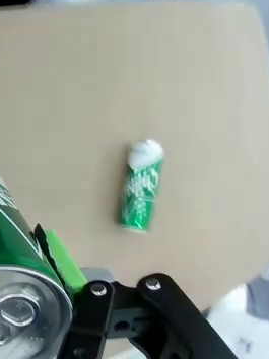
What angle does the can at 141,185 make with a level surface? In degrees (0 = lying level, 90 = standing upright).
2°

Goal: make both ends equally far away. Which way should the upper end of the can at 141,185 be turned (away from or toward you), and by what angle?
Turn it toward me by 5°

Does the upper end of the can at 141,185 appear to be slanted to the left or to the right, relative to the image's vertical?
To the right

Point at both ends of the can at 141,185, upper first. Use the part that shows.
148,139 and 132,230

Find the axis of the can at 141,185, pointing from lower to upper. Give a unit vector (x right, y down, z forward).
(0.16, -0.98, 0.10)

